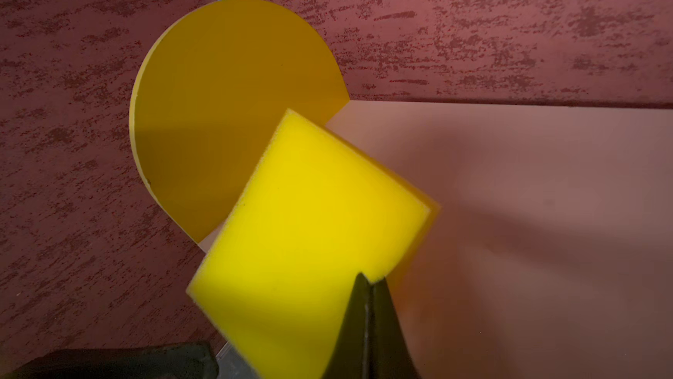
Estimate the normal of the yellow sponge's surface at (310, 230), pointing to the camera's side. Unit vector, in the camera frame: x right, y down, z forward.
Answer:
(-0.48, 0.05, -0.88)
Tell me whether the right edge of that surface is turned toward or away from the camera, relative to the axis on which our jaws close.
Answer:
toward the camera
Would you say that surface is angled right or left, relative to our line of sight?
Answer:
left
